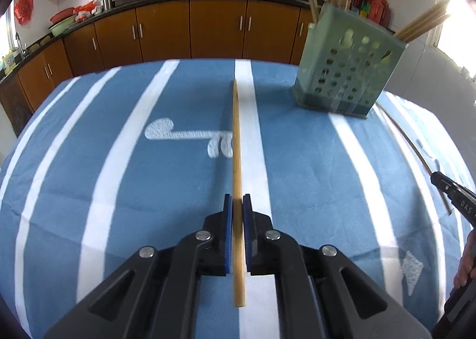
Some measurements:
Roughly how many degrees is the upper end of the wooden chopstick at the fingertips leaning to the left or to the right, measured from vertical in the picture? 1 degree left.
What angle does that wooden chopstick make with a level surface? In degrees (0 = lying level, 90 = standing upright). 1 degree.
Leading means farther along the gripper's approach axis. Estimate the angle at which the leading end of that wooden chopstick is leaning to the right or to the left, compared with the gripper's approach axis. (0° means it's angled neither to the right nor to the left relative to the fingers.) 1 degree left.
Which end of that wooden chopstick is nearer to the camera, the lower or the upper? Lower.
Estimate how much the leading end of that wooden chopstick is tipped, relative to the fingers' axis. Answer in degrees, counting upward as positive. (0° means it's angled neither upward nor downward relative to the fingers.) 35
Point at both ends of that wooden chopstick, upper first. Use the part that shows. 234,79 and 240,307
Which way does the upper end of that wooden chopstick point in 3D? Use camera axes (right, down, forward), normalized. x=-0.02, y=-0.82, z=0.58
